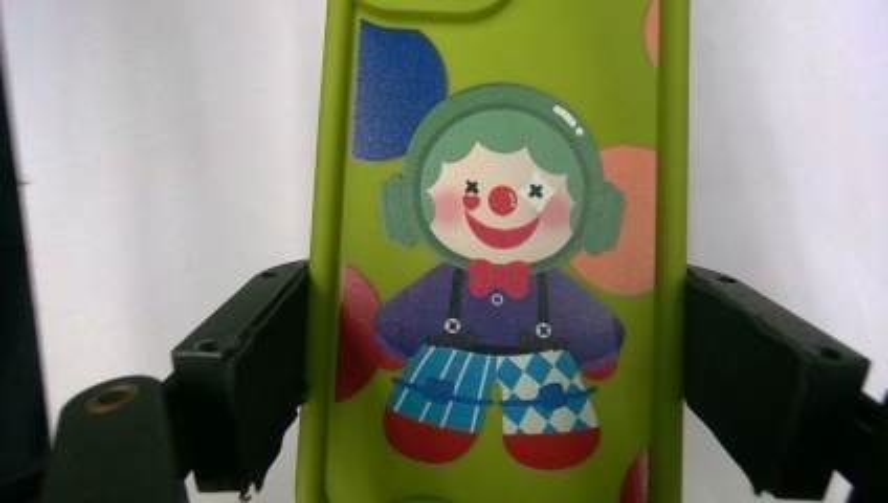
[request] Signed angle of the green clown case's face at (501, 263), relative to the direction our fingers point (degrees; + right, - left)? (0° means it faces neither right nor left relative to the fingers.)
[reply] -2
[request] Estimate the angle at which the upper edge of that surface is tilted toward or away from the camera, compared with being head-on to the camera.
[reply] away by 3°
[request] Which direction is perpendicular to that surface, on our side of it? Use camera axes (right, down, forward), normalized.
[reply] x=-0.03, y=-0.08, z=-1.00
